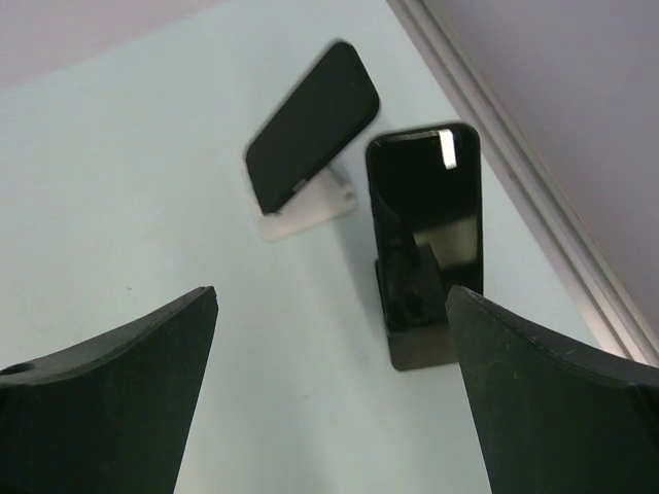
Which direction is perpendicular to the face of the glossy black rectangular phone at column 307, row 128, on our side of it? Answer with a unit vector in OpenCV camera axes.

x=-0.71, y=0.01, z=-0.71

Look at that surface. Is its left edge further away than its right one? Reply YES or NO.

YES

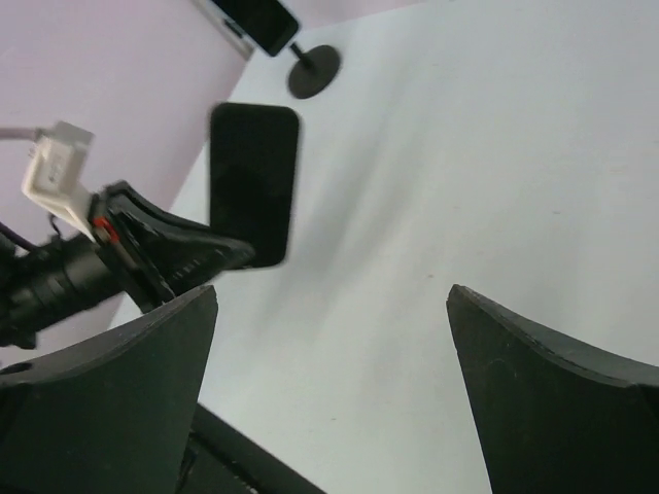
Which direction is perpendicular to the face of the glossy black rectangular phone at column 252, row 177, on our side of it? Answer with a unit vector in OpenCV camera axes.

x=0.31, y=0.46, z=-0.83

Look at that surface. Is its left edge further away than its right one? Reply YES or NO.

NO

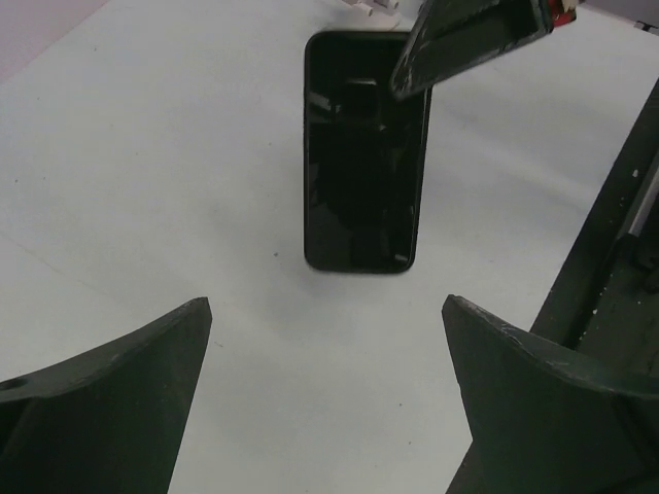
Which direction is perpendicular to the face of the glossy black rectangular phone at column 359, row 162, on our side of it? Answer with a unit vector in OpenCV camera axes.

x=0.03, y=0.27, z=-0.96

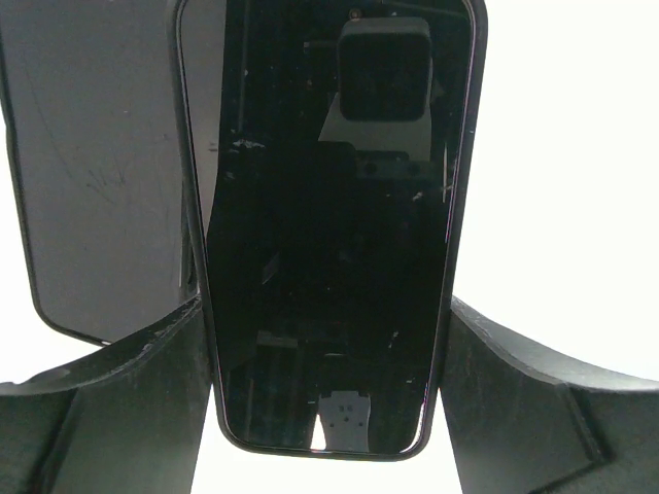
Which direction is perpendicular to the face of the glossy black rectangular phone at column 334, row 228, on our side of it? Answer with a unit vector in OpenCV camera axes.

x=-0.07, y=0.34, z=-0.94

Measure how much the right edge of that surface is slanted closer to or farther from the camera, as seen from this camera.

closer by 4 degrees

